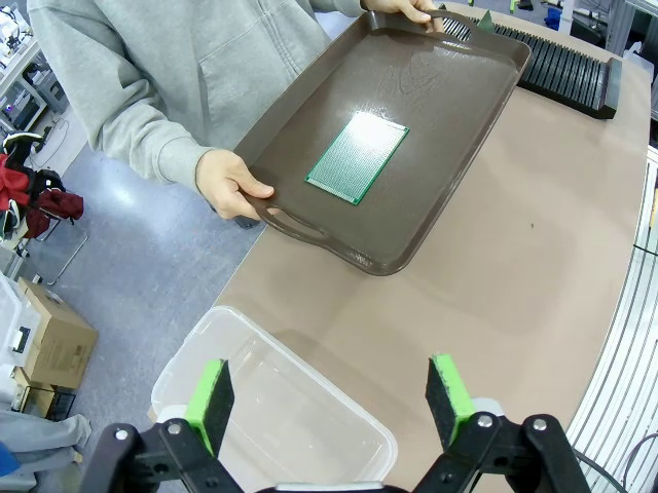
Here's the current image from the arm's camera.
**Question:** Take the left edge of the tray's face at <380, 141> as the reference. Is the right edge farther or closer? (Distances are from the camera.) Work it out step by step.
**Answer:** Normal (right, down, forward): x=-0.33, y=-0.36, z=-0.87
Result: closer

